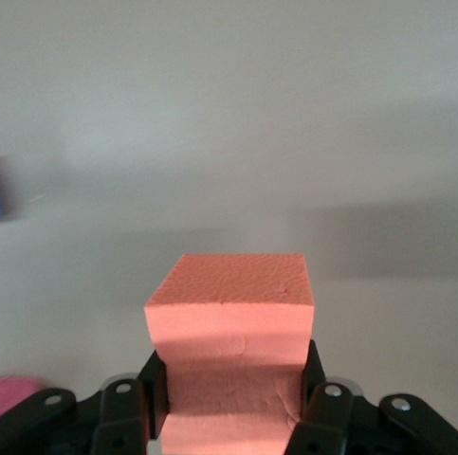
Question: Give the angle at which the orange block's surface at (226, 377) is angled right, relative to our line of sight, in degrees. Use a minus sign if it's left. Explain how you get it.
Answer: Normal (right, down, forward): x=-0.11, y=0.23, z=-0.97
Result: -8

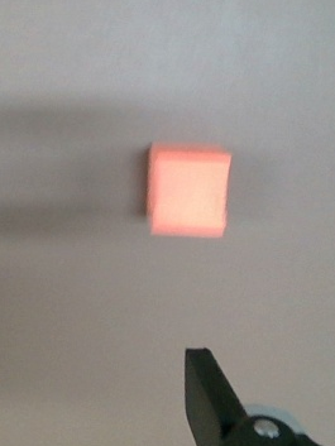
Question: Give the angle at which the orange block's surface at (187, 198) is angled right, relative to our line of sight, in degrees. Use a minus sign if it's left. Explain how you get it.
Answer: Normal (right, down, forward): x=0.04, y=0.25, z=-0.97
Result: 5

